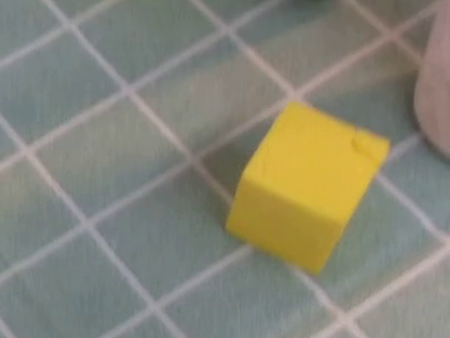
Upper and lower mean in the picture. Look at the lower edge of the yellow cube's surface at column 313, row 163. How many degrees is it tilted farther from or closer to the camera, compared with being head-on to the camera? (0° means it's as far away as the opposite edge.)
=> closer by 33 degrees
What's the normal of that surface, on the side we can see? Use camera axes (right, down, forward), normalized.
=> (0.13, -0.53, -0.84)
